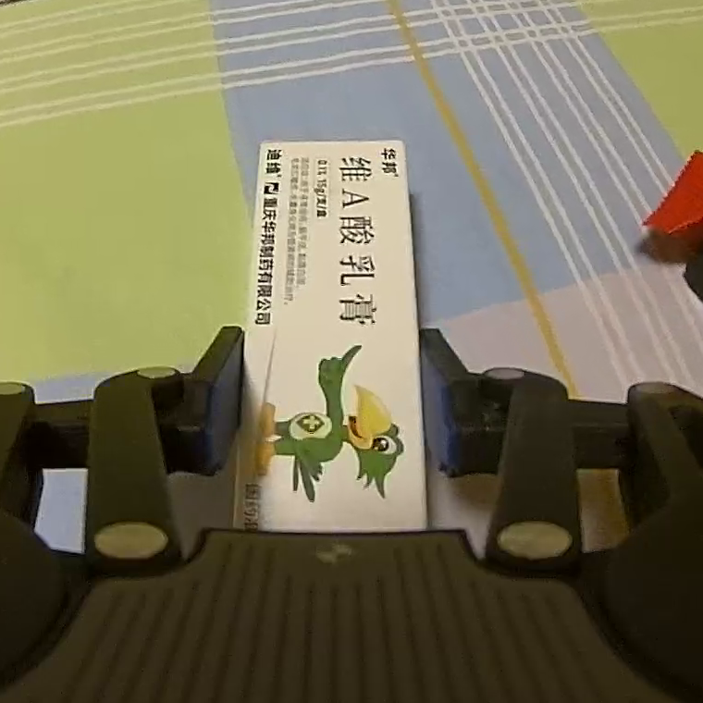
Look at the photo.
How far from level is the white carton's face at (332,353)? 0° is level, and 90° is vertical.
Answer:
3 deg
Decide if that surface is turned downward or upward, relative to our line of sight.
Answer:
Up
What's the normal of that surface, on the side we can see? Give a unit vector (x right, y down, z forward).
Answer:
(0.01, -0.40, -0.92)
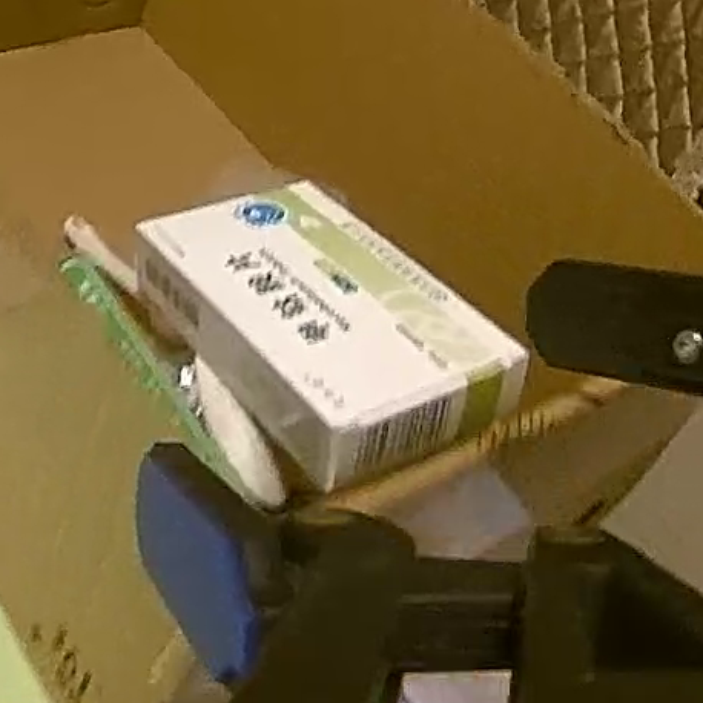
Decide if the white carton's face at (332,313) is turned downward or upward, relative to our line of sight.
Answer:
Up
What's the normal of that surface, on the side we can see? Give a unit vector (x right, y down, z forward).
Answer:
(0.11, -0.80, -0.59)
